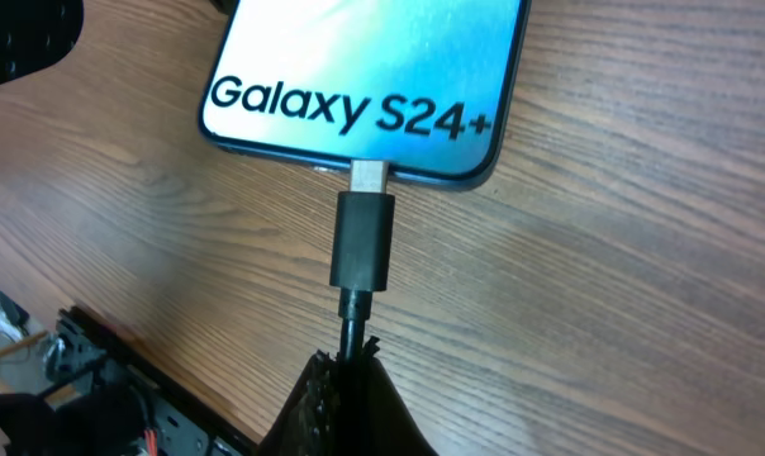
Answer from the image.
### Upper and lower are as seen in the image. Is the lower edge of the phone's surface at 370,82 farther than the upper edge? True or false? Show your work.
Normal (right, down, forward): (-0.18, -0.16, -0.97)
Result: False.

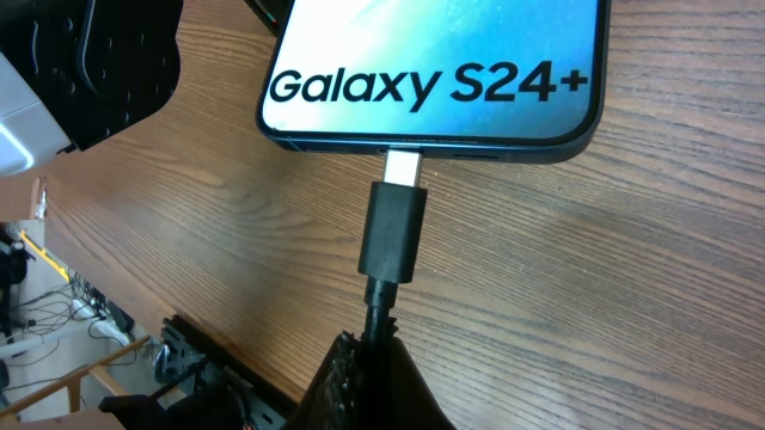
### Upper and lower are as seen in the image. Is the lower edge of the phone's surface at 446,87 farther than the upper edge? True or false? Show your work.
Normal (right, down, forward): (-0.33, -0.23, -0.92)
Result: False.

